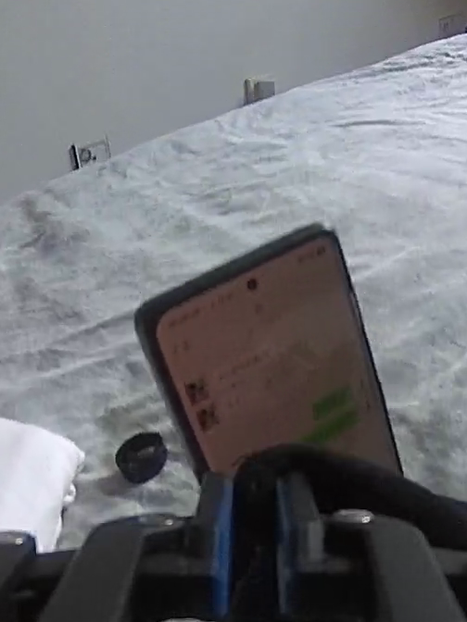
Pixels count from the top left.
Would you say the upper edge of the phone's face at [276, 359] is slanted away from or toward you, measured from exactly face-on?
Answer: toward
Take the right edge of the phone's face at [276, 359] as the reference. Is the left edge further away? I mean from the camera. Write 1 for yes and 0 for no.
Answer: 0
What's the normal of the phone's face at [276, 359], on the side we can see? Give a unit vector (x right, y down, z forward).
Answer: (0.48, 0.10, -0.87)
